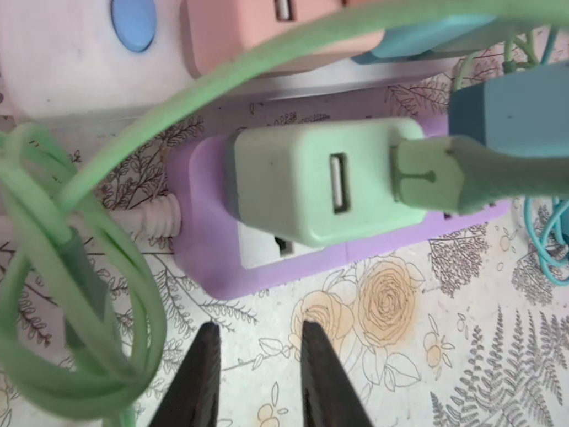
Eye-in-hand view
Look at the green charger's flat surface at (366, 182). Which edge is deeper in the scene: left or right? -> right
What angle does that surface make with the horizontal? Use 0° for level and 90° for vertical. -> 7°
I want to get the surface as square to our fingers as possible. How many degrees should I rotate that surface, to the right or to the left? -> turn it left by 21°
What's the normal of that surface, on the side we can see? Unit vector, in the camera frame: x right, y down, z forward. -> [0.38, 0.14, -0.92]
